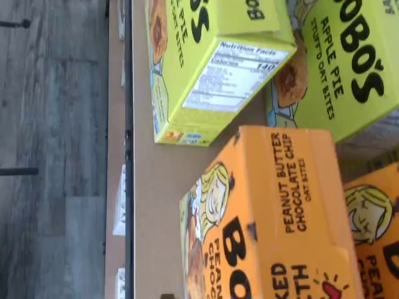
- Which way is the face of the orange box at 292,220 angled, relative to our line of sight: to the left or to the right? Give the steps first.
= Normal (right, down, forward): [0.20, -0.37, -0.91]
Result: to the right
